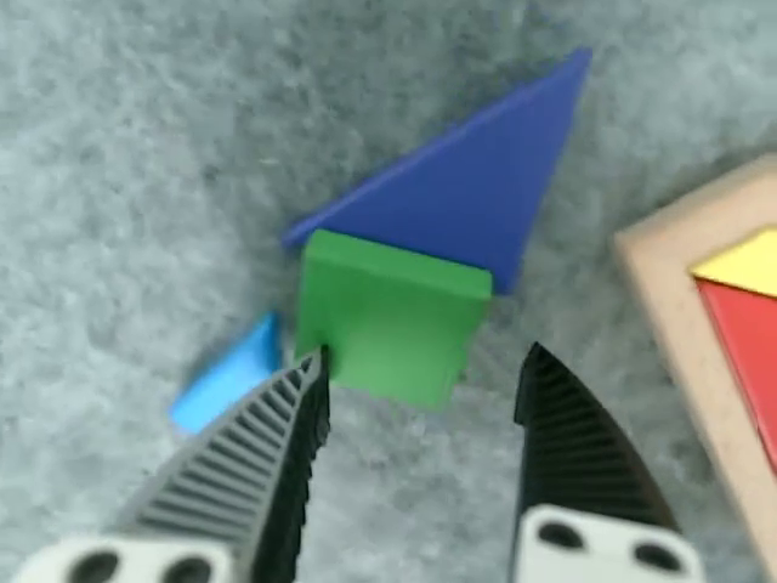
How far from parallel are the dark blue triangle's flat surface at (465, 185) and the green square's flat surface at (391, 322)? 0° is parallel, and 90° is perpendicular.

5 deg

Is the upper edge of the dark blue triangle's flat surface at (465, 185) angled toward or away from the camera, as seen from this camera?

Toward

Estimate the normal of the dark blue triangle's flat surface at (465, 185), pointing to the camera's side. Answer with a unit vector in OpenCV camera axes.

(-0.08, 0.44, -0.89)

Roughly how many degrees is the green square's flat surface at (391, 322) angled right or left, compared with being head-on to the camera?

8 deg left

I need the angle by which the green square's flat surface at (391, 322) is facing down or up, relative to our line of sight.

33 deg down

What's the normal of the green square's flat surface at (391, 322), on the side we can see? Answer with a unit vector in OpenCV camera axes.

(-0.13, 0.50, -0.86)

